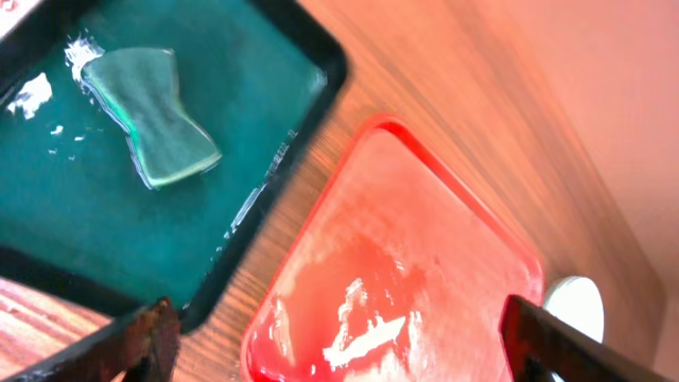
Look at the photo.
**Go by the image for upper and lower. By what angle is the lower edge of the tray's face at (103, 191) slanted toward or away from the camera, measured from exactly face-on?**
0 degrees

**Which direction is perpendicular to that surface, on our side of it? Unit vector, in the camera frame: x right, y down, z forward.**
(0.52, 0.00, -0.85)

